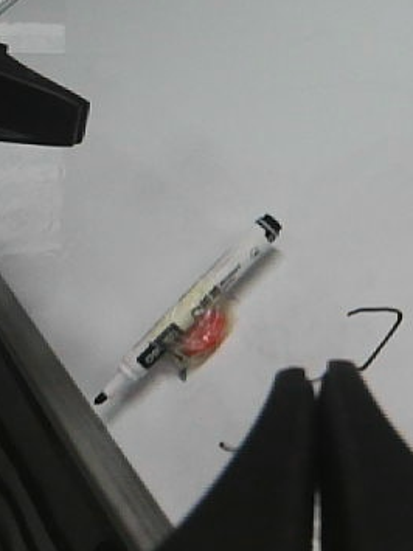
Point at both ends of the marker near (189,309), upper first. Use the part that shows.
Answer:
(277,221) and (95,404)
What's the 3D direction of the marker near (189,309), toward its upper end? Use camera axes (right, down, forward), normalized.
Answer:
x=0.70, y=-0.71, z=0.03
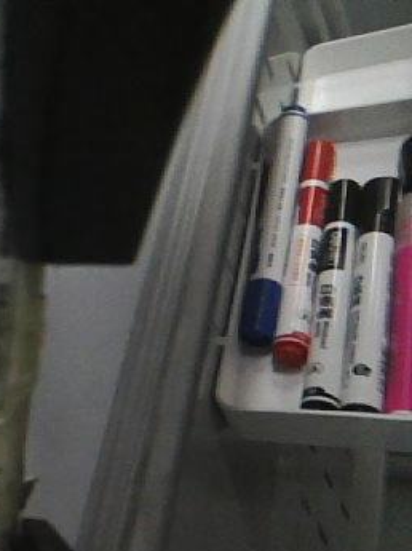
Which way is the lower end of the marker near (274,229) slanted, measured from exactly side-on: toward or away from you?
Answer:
Toward
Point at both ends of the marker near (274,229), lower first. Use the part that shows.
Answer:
(254,345) and (296,106)
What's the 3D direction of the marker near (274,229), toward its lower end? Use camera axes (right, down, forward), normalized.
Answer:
x=-0.15, y=0.81, z=-0.57
